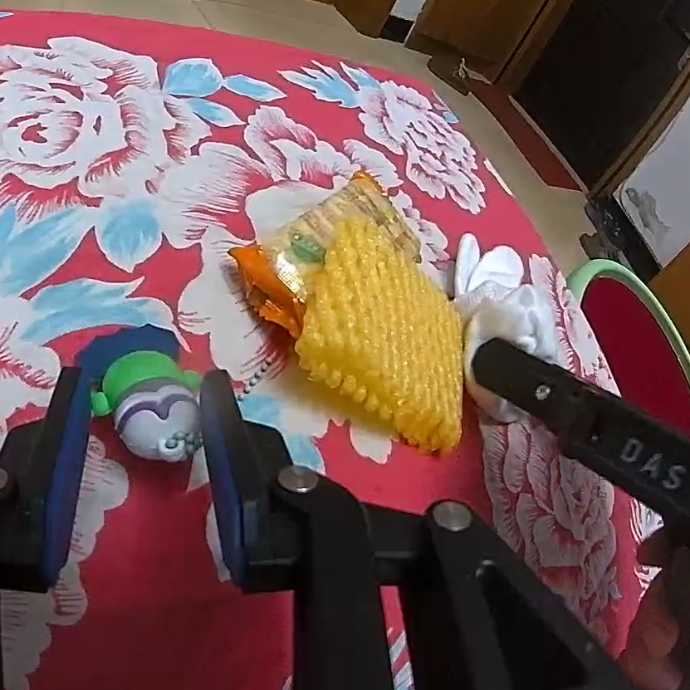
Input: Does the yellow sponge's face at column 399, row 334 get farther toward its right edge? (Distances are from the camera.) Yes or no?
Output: Yes
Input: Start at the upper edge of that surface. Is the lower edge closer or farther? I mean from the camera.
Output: Closer
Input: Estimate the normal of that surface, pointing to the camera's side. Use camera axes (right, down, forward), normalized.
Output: x=0.76, y=-0.23, z=-0.60
